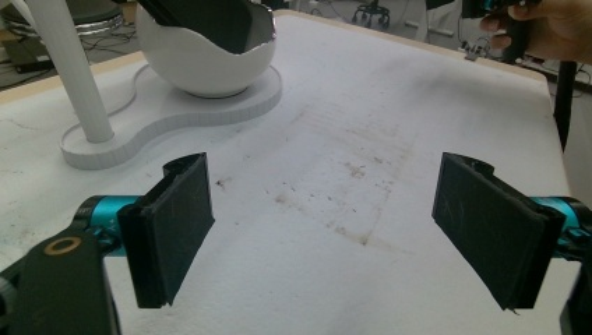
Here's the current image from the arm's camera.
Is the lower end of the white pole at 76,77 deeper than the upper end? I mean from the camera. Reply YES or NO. YES
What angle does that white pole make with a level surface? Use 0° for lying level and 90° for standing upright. 88 deg.
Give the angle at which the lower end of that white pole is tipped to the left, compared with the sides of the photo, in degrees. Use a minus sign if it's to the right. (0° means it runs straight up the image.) -23
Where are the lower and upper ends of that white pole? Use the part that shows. 104,141 and 42,0
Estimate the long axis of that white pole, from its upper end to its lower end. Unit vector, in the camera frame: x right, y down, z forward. x=-0.05, y=0.77, z=0.64
